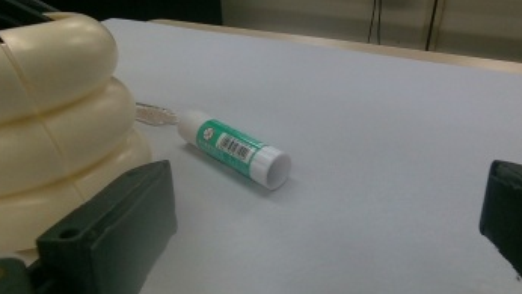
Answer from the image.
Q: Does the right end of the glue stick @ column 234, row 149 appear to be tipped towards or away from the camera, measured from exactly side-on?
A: towards
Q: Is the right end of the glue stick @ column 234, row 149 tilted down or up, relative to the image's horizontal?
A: down
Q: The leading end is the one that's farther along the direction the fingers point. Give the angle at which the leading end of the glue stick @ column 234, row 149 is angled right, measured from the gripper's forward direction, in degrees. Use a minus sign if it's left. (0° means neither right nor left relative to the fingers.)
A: -52
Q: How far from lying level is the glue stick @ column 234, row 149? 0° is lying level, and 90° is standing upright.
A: 1 degree
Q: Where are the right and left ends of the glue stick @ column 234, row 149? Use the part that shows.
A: column 287, row 177 and column 179, row 120
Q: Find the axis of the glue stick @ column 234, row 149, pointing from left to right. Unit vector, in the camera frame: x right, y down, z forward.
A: x=0.72, y=0.36, z=-0.60
